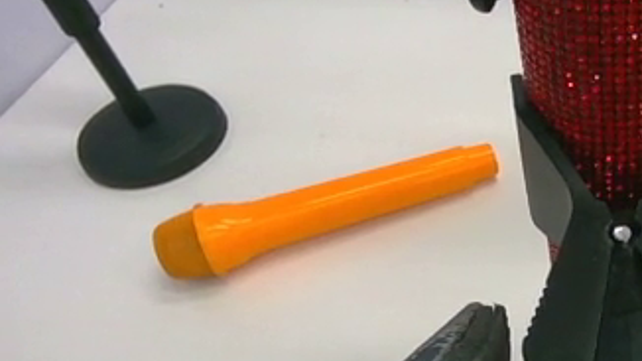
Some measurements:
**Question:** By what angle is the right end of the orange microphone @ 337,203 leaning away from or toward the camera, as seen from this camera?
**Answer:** 0°

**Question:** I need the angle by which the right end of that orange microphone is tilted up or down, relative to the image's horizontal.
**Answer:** 16° up

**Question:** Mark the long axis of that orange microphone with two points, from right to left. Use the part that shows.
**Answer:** 496,157 and 157,256

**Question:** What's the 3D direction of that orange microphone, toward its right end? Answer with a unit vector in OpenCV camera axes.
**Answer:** [0.96, -0.30, -0.01]

